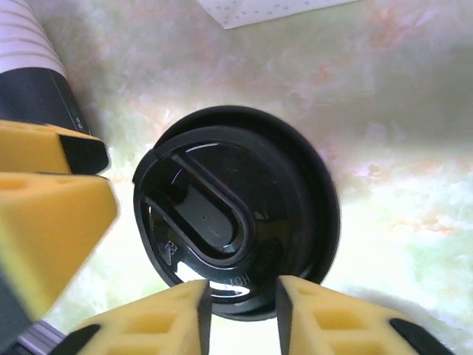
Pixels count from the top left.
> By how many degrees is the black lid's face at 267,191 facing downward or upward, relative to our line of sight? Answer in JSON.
{"direction": "down", "degrees": 8}
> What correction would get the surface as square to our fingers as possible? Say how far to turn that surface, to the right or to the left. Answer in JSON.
{"turn": "right", "degrees": 25}
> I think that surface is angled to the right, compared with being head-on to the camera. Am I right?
No
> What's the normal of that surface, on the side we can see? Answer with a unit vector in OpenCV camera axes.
x=-0.41, y=0.09, z=-0.91
